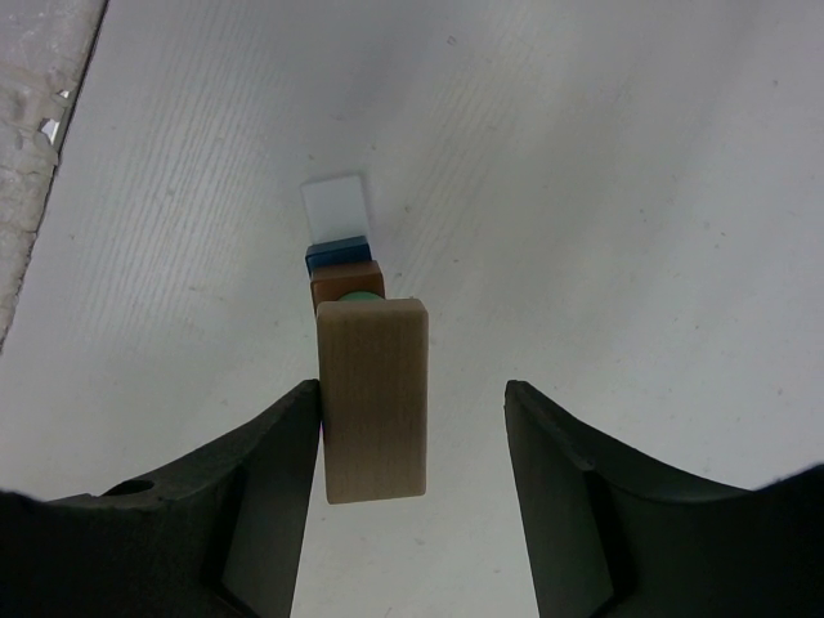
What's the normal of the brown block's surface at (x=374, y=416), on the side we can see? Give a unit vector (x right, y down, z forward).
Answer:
(0.18, 0.25, -0.95)
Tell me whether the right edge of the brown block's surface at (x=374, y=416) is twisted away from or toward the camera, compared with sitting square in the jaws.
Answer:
Away.
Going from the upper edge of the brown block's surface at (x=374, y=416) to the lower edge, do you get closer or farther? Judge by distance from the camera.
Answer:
Farther.
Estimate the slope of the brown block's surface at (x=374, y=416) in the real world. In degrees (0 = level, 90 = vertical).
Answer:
2 degrees.
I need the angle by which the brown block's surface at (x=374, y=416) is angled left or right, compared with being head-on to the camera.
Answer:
7 degrees right.
